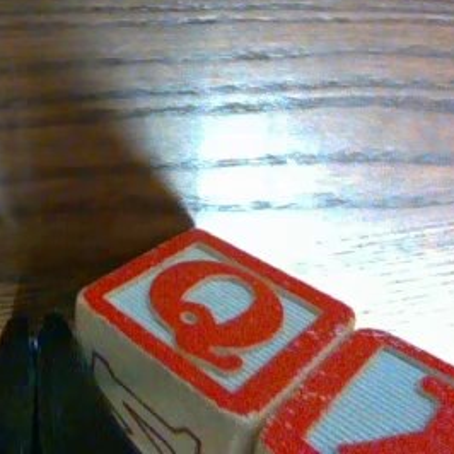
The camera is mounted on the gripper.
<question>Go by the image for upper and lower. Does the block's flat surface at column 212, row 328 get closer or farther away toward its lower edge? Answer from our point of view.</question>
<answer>Closer</answer>
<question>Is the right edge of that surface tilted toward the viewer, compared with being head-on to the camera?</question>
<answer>No</answer>
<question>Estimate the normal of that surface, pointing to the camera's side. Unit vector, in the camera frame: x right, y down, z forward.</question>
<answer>x=0.13, y=-0.80, z=-0.58</answer>
